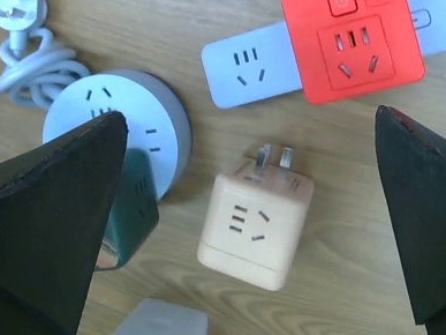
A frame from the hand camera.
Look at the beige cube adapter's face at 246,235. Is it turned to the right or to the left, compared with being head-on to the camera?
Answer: left
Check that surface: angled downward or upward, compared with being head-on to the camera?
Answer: down
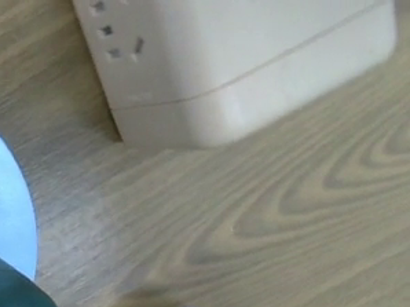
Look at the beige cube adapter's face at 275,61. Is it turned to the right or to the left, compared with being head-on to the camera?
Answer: right
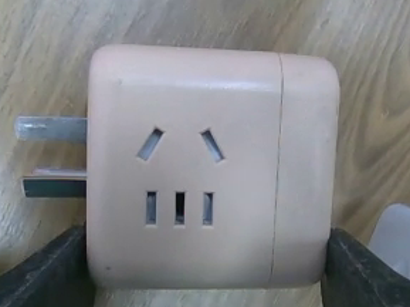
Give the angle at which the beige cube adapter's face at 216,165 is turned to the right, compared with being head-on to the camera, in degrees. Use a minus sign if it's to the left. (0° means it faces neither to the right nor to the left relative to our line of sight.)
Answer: 6
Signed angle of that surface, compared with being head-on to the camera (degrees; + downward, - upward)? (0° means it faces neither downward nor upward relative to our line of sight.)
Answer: 6
